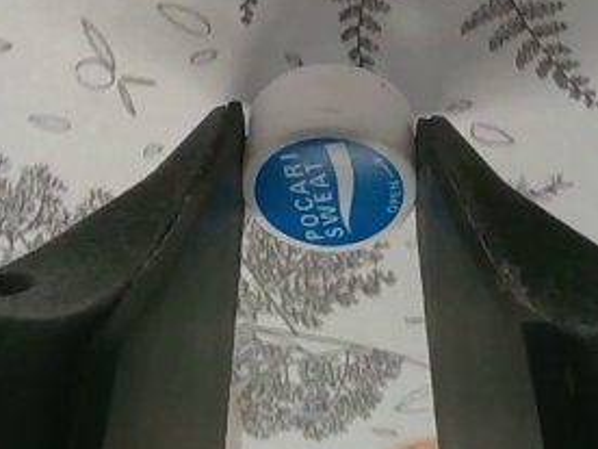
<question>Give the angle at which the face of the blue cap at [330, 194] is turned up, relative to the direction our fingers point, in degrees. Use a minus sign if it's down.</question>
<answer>19</answer>
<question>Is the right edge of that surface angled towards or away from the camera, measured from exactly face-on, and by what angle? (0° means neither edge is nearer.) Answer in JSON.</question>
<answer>{"direction": "towards", "degrees": 2}</answer>
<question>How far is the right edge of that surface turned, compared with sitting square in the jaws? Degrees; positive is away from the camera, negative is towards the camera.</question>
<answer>0</answer>
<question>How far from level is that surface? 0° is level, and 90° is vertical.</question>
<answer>2 degrees</answer>
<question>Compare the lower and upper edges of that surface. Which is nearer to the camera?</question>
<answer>the upper edge</answer>
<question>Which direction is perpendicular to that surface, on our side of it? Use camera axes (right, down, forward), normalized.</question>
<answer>x=-0.05, y=0.69, z=-0.72</answer>
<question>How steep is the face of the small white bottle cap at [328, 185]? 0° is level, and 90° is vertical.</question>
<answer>2 degrees</answer>
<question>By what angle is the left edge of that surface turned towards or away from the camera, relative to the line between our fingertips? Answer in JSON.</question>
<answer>{"direction": "away", "degrees": 1}</answer>
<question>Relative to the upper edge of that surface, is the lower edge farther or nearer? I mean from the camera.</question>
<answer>farther</answer>
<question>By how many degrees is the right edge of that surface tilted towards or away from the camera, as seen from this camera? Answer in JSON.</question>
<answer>{"direction": "towards", "degrees": 2}</answer>
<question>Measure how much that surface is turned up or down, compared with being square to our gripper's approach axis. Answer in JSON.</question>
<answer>{"direction": "up", "degrees": 20}</answer>
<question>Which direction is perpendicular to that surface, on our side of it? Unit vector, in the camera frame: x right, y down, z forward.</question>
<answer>x=-0.05, y=0.68, z=-0.73</answer>
